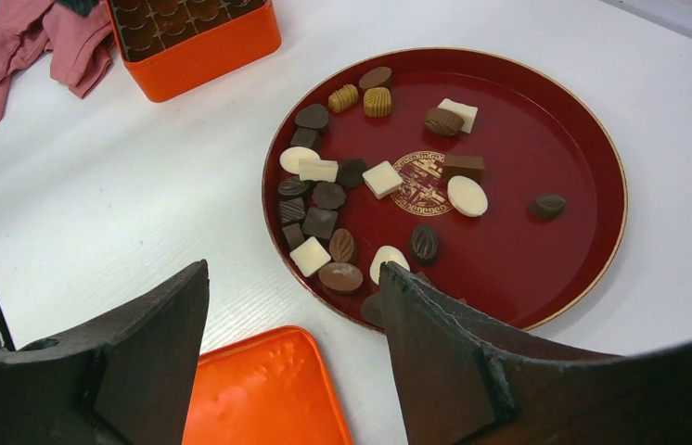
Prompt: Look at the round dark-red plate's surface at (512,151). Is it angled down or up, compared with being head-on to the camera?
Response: Up.

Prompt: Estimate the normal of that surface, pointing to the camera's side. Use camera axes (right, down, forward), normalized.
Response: (-0.06, -0.45, -0.89)

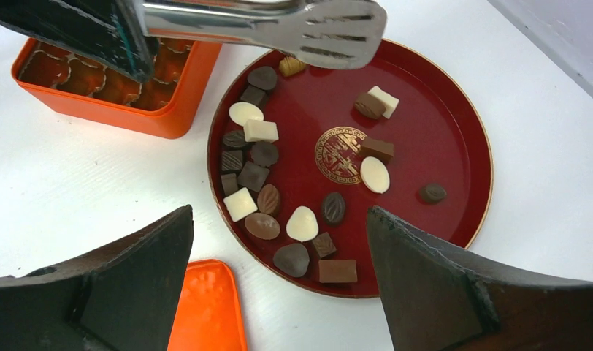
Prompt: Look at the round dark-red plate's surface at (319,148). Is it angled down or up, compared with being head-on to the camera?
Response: Up.

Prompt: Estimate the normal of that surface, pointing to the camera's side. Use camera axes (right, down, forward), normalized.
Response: (0.05, -0.33, -0.94)

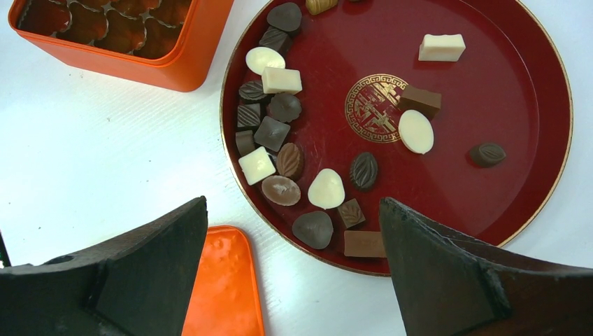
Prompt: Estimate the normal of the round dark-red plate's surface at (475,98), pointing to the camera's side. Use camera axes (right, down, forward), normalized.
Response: (-0.09, -0.20, -0.98)

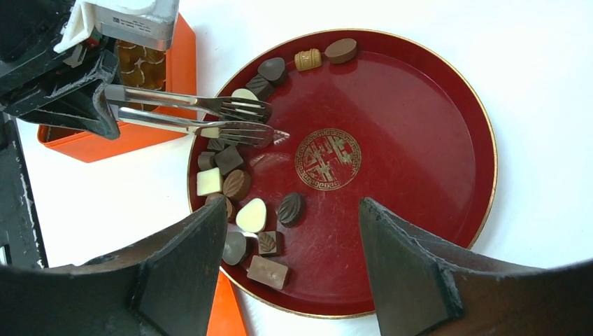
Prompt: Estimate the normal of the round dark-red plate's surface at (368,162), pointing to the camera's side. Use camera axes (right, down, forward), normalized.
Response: (-0.24, -0.35, -0.91)

